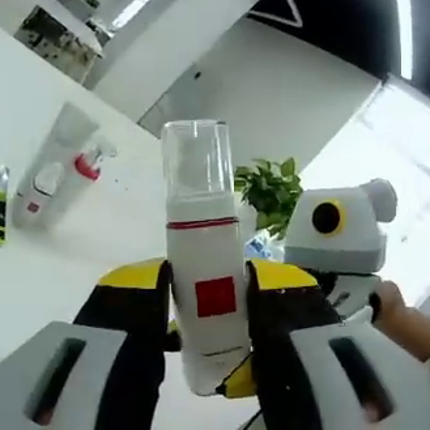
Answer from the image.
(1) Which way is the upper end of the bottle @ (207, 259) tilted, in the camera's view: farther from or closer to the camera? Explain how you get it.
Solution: Ends: upper (199, 120); lower (216, 393)
Axis, lower to upper (right, down, forward): [-0.06, -0.99, -0.14]
Result: Closer to the camera.
